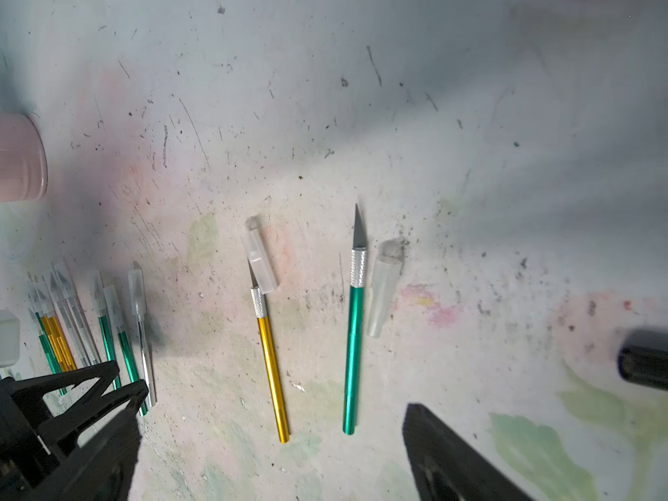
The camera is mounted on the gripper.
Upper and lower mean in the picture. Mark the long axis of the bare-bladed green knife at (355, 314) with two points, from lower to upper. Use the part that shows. (349, 434) and (361, 206)
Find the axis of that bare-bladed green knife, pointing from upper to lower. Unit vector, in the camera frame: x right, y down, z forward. x=-0.03, y=0.97, z=0.23
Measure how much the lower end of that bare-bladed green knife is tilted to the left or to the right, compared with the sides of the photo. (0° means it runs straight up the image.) To the left by 3°
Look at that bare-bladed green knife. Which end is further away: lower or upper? The lower end
